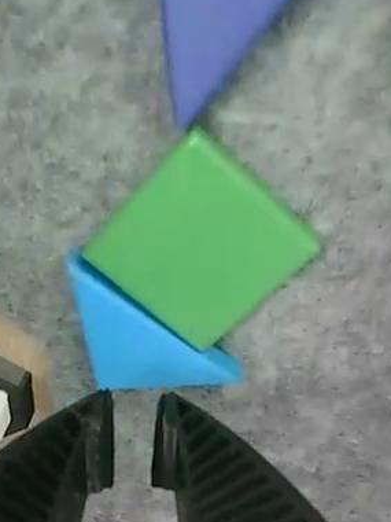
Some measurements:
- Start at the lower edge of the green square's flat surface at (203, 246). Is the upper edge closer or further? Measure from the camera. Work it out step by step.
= Normal (right, down, forward): (-0.03, 0.47, -0.88)
Result: Closer
